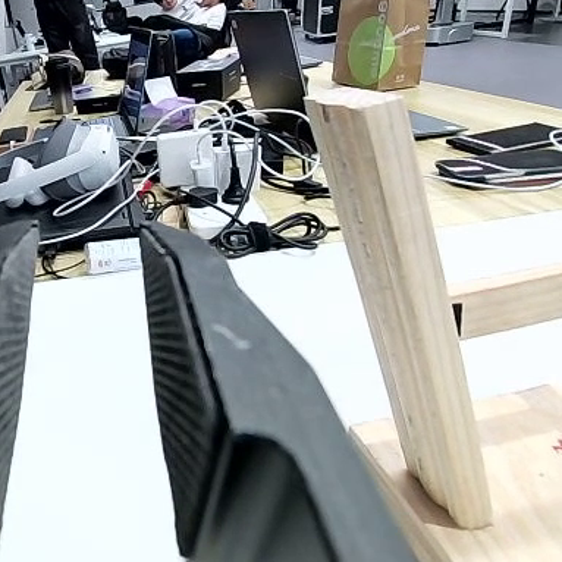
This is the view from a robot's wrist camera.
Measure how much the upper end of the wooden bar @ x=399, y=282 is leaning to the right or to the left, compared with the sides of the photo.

To the left by 15 degrees

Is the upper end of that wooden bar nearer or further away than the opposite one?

Nearer

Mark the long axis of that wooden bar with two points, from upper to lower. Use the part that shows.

x=344, y=82 and x=463, y=527

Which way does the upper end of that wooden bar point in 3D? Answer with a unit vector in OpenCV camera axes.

x=-0.25, y=-0.84, z=-0.49

